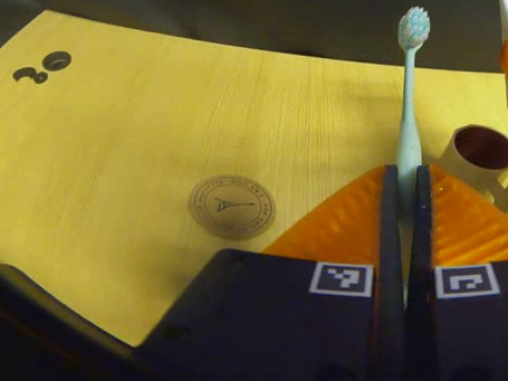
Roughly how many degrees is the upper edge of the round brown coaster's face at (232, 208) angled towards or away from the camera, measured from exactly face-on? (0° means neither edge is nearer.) 26° away
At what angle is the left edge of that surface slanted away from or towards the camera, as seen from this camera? 6° away
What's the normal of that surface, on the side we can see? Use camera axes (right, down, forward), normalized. [-0.04, -0.49, -0.87]
